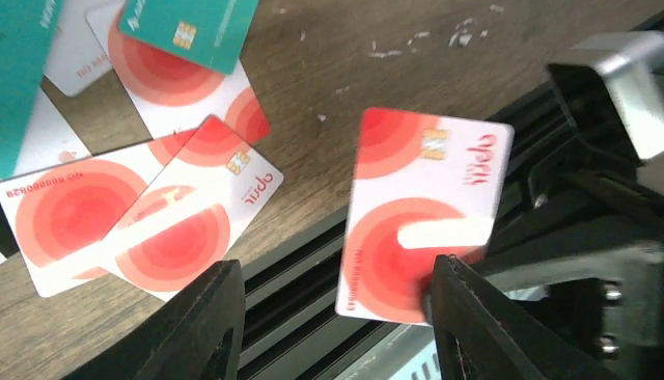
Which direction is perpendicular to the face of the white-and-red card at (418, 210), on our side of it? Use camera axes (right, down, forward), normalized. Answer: (-0.02, 0.33, -0.94)
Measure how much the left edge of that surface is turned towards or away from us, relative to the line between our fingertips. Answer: 0°
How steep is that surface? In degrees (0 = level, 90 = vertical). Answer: 32°
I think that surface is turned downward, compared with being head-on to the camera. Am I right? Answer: yes
